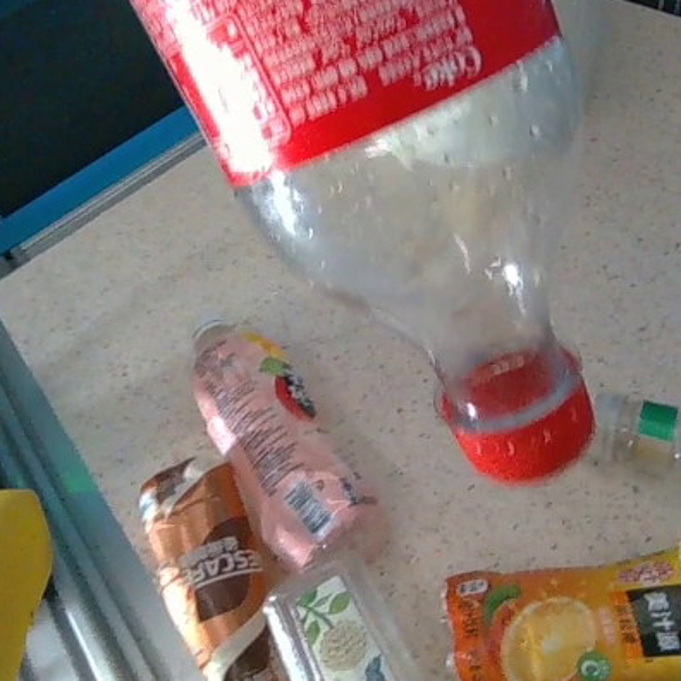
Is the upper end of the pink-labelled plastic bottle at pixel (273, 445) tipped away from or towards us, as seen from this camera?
away
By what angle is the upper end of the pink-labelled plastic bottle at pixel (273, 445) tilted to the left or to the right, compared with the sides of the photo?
31° left
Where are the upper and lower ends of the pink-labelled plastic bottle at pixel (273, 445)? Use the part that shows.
(201, 324) and (350, 572)
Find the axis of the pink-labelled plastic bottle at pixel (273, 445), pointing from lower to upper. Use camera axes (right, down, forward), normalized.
x=-0.51, y=-0.66, z=0.56
